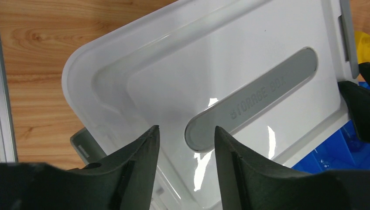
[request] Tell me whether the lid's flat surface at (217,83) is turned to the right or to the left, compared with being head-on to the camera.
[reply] to the right
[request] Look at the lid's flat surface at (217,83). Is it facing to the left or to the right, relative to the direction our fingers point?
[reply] to the right
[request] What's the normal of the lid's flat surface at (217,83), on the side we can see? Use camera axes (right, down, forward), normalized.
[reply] [0.32, 0.17, -0.93]
